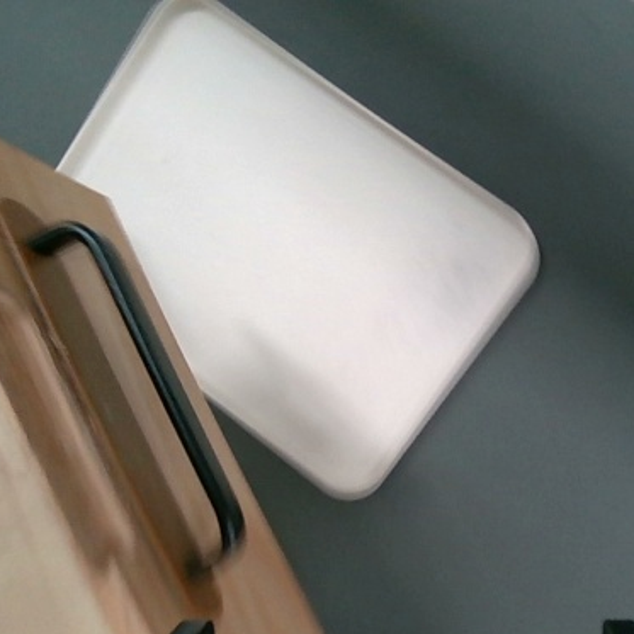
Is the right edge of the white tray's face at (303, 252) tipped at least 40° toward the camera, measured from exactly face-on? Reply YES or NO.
NO

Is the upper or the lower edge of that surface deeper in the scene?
Upper.

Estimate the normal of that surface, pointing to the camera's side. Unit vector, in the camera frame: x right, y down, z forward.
x=-0.28, y=-0.08, z=-0.96

